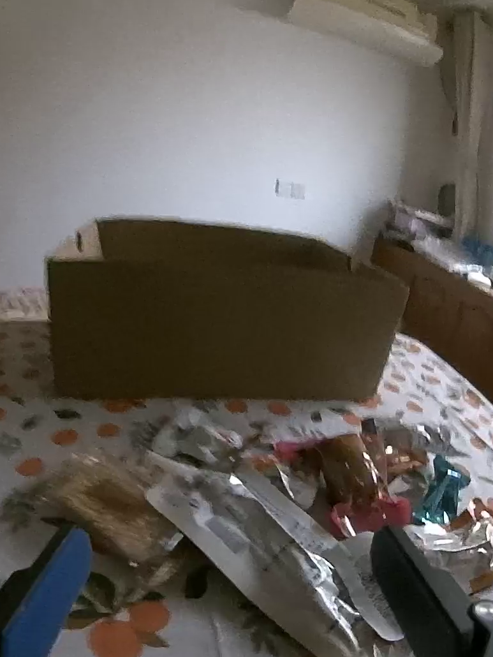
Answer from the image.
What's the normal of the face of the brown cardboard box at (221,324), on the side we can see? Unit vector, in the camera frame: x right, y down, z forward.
[0.21, 0.43, -0.88]

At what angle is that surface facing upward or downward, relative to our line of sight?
25 deg down

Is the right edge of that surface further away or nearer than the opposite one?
Further away

